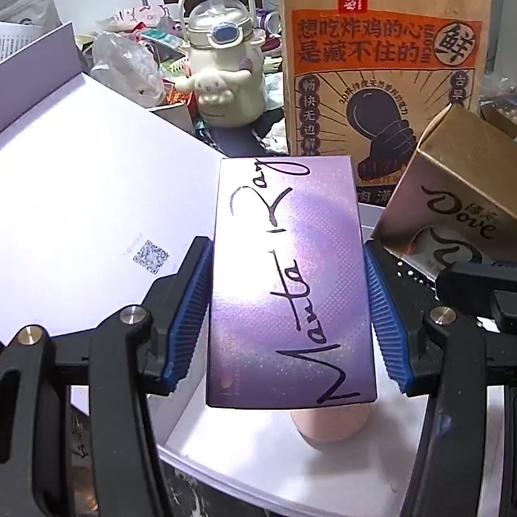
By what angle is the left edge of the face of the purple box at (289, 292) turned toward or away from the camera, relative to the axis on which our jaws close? 0°
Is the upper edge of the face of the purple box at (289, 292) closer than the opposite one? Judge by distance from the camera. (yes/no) no
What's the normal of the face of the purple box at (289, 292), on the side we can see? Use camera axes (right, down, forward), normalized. (-0.06, -0.32, -0.94)
